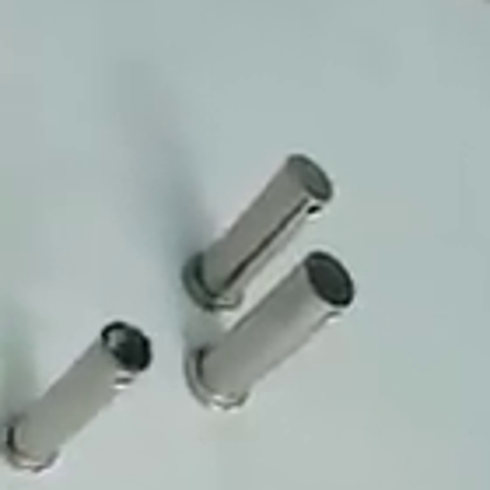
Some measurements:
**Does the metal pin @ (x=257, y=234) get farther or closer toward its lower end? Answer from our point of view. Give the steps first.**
Ends: lower (x=193, y=298); upper (x=317, y=167)
Axis, upper to lower (right, down, forward): [-0.57, 0.57, 0.60]
Result: Farther

